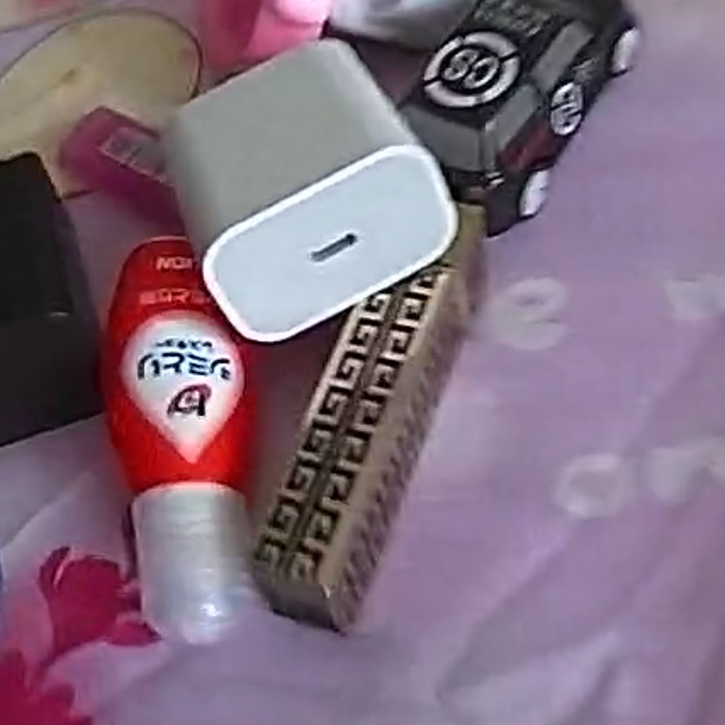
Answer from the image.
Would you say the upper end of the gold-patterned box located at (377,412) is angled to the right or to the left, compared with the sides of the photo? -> right
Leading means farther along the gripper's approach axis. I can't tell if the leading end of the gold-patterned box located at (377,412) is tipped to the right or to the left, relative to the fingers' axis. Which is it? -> right
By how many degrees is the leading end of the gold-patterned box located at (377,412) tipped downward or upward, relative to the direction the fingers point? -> 35° up
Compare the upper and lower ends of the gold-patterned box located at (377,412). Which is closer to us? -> lower
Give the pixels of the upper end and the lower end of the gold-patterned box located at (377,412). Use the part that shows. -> (471,208) and (282,614)
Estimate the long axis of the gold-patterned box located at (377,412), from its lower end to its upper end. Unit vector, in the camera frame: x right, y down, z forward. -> (0.39, -0.79, 0.47)
